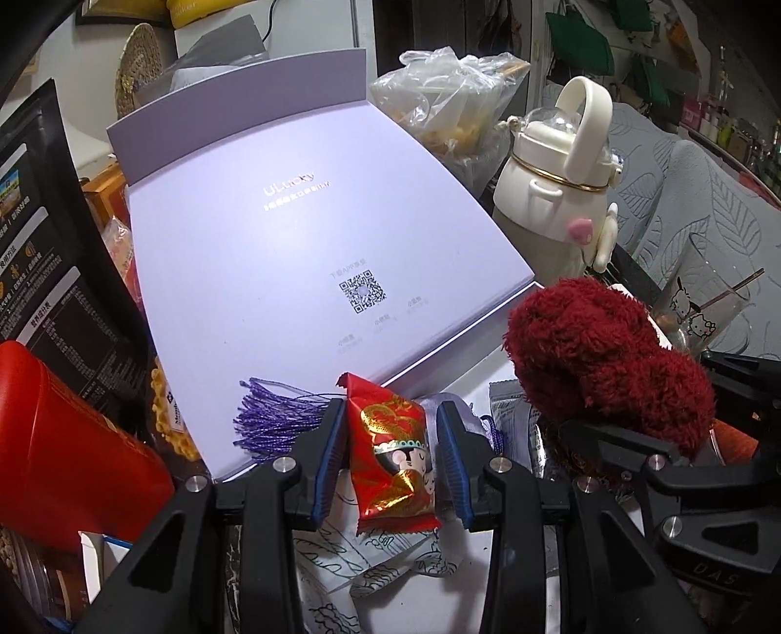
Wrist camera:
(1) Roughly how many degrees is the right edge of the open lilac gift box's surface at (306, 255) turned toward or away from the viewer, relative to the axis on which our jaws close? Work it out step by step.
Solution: Normal (right, down, forward): [0.21, -0.35, -0.91]
Line between the fingertips: [1.00, 0.01, 0.02]
Result: 11 degrees away
